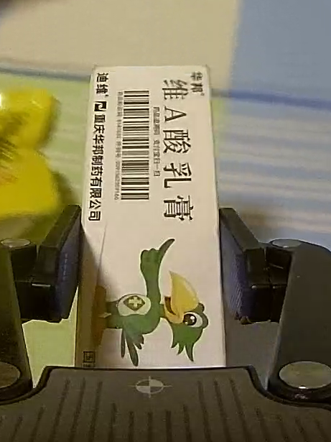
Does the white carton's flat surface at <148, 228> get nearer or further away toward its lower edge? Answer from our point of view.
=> Nearer
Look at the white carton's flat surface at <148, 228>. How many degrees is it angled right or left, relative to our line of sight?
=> Left by 2 degrees
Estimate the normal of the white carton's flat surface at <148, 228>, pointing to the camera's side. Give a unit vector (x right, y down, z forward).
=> x=-0.01, y=-0.38, z=-0.92
